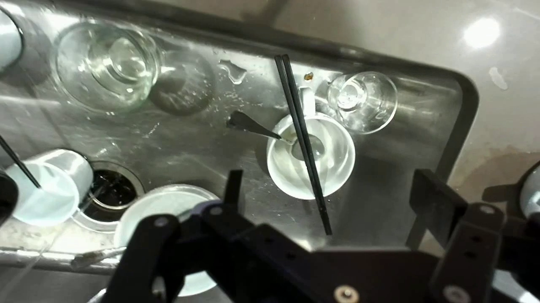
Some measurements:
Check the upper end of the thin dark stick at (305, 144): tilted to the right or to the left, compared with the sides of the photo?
left
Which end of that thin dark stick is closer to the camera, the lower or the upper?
upper
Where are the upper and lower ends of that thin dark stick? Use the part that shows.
(280, 54) and (329, 234)
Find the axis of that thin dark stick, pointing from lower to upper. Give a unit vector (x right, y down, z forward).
x=-0.28, y=-0.90, z=-0.34
